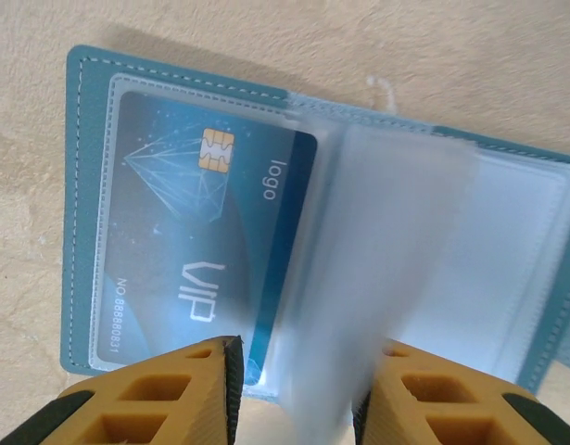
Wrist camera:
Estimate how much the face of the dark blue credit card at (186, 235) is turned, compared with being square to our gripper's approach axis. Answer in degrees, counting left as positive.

1

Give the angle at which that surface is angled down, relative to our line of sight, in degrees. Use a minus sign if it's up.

18

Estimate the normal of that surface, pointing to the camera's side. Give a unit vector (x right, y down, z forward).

(-0.05, 0.27, -0.96)

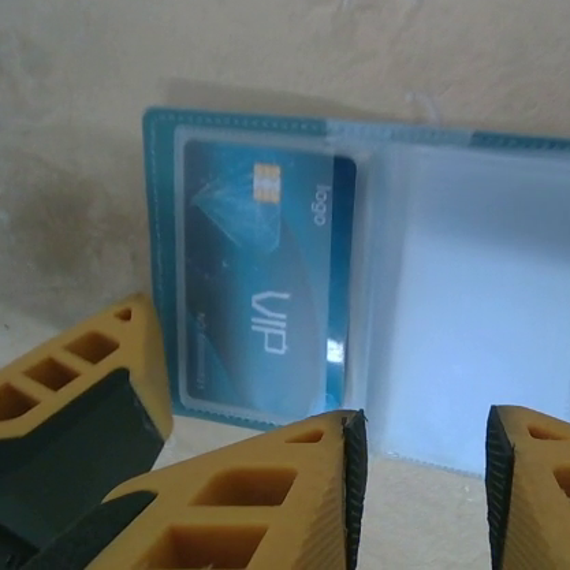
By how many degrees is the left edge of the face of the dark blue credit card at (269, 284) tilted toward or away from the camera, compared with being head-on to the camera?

30 deg away from the camera

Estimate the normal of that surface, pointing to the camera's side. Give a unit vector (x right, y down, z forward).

(-0.45, 0.27, -0.85)

